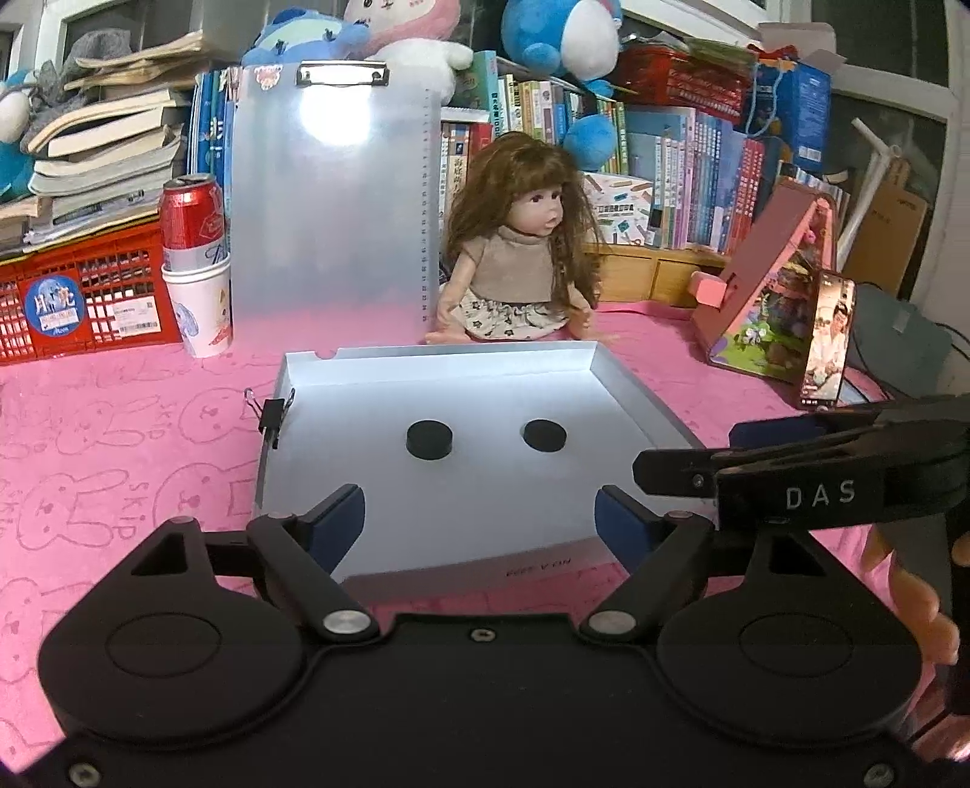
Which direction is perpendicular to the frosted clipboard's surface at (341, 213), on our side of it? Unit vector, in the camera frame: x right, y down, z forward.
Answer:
(0.30, 0.26, -0.92)
